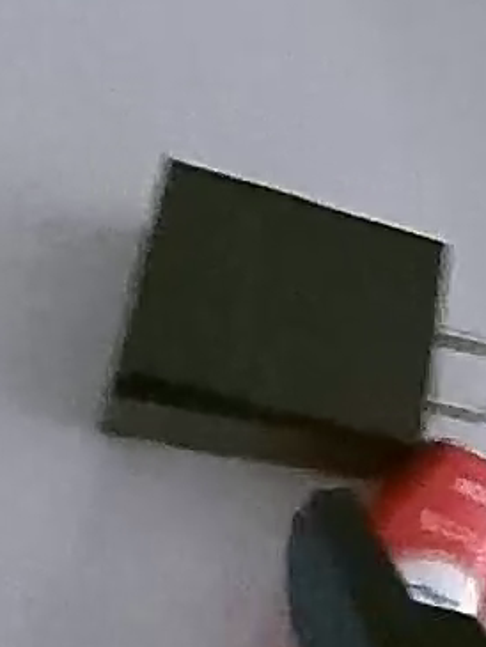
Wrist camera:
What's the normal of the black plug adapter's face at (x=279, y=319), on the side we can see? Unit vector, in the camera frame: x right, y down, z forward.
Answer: [0.24, -0.32, -0.92]
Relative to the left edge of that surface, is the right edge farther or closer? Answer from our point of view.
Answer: Farther
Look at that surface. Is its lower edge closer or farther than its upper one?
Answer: Closer
